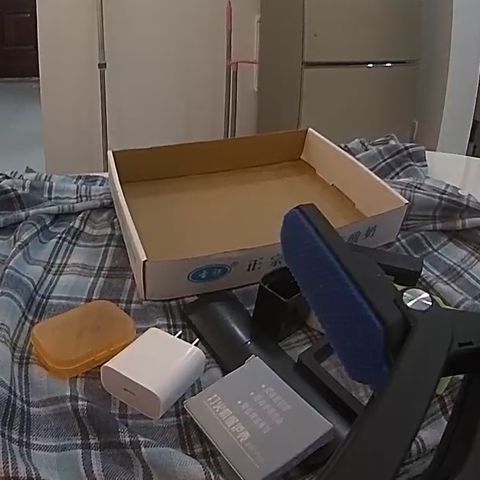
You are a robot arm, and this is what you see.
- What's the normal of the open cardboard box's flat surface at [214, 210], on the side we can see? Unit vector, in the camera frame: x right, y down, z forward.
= x=0.11, y=-0.80, z=-0.59
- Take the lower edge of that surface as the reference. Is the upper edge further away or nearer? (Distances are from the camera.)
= Further away
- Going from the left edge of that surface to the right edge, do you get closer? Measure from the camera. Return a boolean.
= False
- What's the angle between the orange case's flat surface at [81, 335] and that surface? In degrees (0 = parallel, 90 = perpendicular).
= 4 degrees
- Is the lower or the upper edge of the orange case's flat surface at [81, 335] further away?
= The upper edge
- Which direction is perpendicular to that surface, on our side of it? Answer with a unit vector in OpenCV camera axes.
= x=0.18, y=-0.80, z=-0.57
